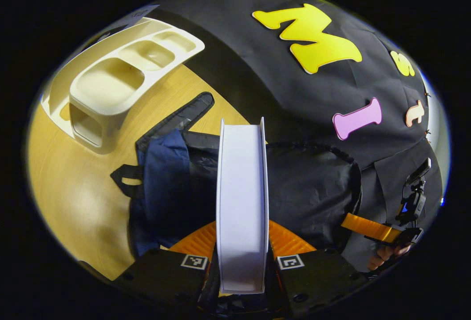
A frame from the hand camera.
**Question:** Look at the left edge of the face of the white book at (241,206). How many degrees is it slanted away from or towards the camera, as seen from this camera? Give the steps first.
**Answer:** Normal (right, down, forward): (-0.05, -0.36, -0.93)
Result: 0°

